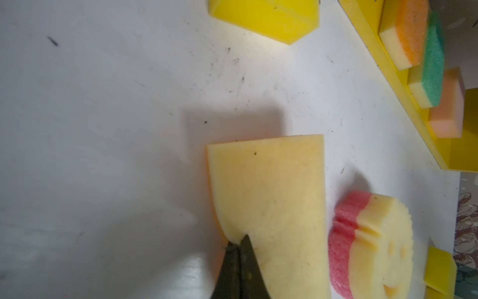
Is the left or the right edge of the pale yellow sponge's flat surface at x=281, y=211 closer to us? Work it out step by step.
Normal (right, down, forward): x=0.39, y=0.05, z=-0.92
Result: left
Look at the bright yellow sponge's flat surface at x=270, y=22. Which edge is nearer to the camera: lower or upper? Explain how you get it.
Normal (right, down, forward): x=0.05, y=1.00, z=0.01
Result: upper
